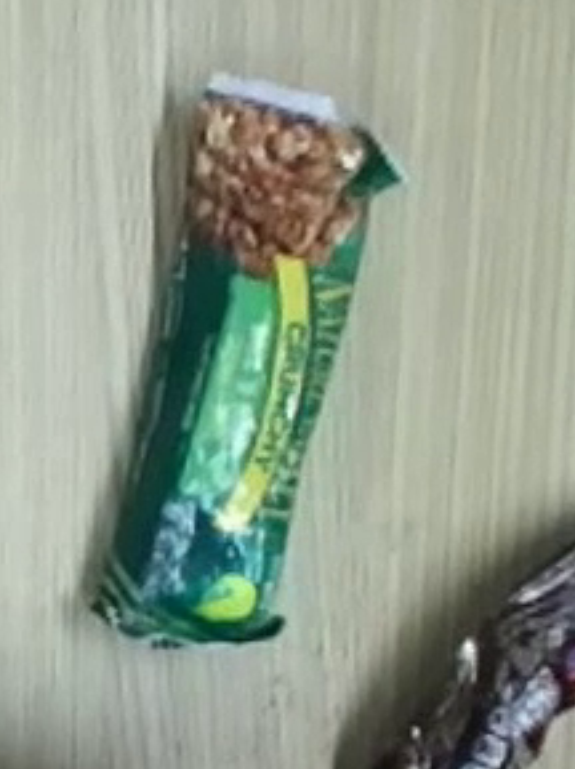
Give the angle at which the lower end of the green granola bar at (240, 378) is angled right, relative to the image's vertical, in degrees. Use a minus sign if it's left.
-12
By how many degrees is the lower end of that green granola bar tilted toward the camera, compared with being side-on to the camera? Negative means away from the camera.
7
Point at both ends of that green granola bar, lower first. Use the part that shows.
(181, 649) and (304, 85)
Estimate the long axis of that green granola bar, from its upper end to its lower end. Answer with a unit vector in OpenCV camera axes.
x=-0.17, y=0.98, z=-0.12
